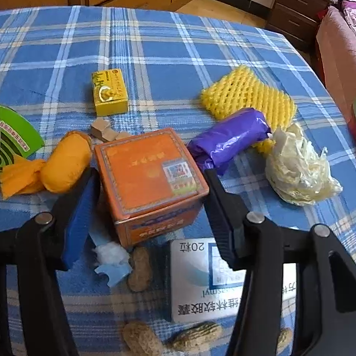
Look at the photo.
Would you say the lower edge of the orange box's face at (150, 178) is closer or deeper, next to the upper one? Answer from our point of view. closer
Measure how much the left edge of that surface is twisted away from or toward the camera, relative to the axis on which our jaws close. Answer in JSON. {"direction": "toward", "degrees": 1}
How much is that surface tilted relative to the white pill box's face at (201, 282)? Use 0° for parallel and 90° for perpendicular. 6 deg
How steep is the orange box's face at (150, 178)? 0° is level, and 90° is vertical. 6 deg
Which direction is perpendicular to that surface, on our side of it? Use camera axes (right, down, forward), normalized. (0.12, -0.48, -0.87)
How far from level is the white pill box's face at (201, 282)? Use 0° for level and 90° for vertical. 0 deg
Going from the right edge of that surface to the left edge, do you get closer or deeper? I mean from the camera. closer
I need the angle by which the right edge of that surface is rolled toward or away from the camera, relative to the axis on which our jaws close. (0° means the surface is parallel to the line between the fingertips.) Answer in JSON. {"direction": "away", "degrees": 7}
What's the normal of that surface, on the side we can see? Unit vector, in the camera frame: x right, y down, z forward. (0.22, -0.43, -0.87)
